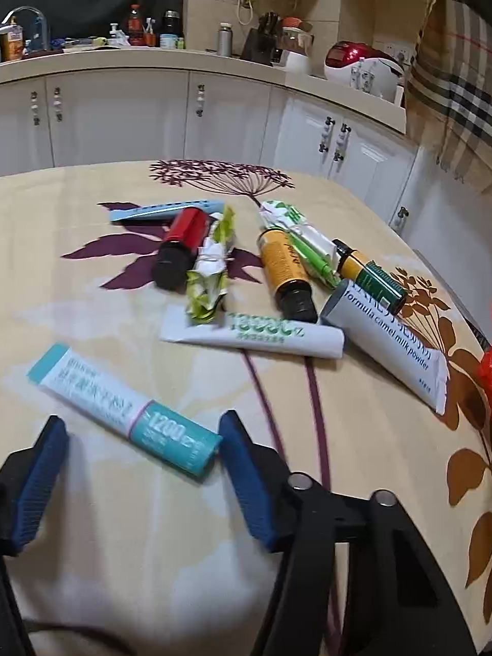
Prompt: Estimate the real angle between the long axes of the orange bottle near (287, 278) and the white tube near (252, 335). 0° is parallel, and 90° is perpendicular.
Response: 78 deg

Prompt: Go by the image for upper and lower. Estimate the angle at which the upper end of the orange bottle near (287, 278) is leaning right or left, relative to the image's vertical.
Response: left by 22 deg

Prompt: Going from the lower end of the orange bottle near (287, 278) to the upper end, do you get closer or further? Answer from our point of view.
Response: further

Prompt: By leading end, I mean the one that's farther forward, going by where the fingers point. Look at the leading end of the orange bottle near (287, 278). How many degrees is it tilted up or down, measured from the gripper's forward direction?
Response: up by 44 deg

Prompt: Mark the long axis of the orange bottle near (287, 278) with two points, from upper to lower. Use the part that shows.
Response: (267, 230) and (305, 327)

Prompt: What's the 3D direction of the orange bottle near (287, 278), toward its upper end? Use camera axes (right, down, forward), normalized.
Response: [-0.20, -0.84, 0.51]

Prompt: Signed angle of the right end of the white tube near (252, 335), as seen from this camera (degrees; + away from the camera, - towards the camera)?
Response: 8

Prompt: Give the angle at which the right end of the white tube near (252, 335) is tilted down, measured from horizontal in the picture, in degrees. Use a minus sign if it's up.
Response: 5

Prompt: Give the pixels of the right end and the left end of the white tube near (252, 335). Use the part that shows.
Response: (343, 342) and (160, 328)

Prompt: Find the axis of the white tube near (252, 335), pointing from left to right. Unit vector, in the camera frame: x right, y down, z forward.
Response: [0.99, 0.07, 0.10]

